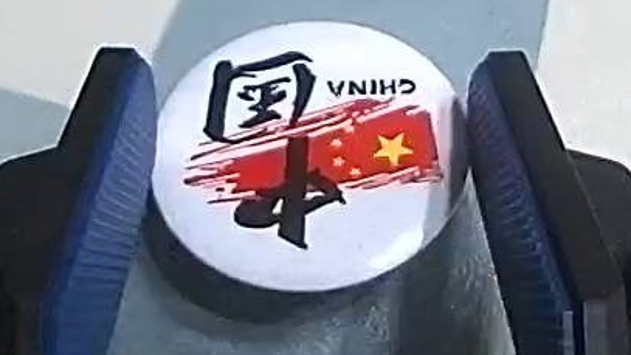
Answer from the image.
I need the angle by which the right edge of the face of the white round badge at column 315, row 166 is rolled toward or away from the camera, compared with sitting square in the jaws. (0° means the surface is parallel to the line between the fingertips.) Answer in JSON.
{"direction": "toward", "degrees": 3}
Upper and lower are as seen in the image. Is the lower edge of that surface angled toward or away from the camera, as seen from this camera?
toward
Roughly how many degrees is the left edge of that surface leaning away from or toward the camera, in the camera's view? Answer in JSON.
{"direction": "away", "degrees": 3}
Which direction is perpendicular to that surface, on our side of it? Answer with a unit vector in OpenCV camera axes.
x=-0.04, y=-0.45, z=-0.89
